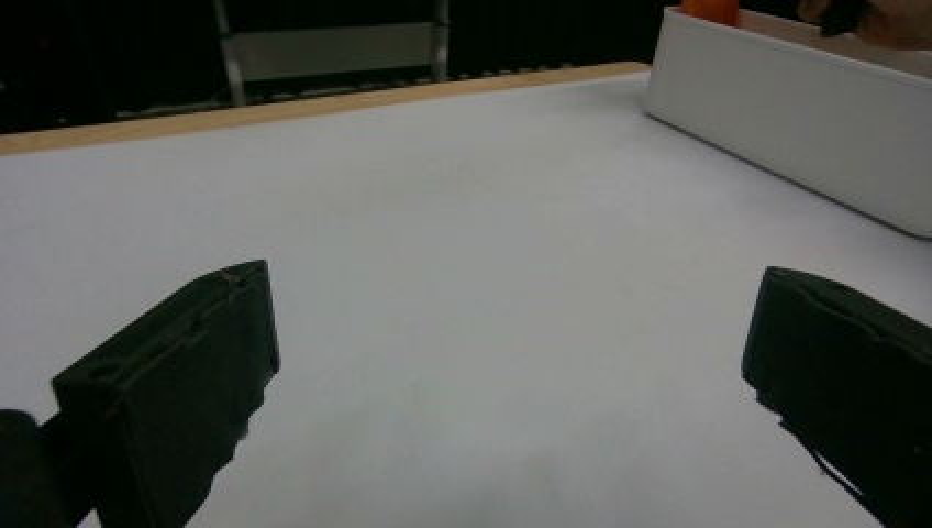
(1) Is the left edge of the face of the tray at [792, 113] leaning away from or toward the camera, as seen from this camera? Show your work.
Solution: Normal (right, down, forward): [-0.84, 0.33, -0.43]
Result: away
